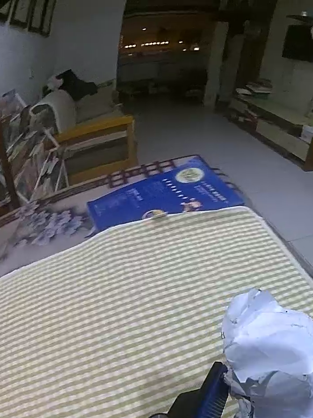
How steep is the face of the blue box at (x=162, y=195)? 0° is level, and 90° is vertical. 1 degree
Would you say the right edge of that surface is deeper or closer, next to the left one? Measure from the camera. Closer
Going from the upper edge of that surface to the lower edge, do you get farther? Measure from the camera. Nope
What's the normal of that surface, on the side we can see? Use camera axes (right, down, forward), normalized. x=-0.12, y=-0.83, z=-0.55
